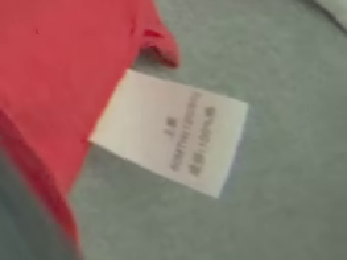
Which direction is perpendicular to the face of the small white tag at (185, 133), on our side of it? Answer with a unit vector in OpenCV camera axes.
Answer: (-0.31, -0.26, -0.91)
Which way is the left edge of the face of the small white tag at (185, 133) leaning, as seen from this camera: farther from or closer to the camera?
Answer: Farther from the camera.
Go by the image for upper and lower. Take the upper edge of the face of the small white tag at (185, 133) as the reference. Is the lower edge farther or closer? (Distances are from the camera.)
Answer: Closer.
